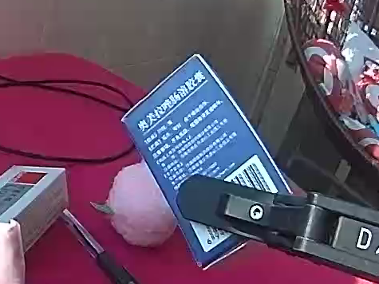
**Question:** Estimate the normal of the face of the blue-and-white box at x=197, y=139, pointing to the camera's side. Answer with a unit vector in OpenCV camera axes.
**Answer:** x=-0.30, y=-0.25, z=-0.92

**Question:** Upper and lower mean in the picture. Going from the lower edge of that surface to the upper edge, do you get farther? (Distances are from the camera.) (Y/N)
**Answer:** Y

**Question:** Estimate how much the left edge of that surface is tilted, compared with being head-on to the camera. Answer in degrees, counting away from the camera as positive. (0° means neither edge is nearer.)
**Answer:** 17

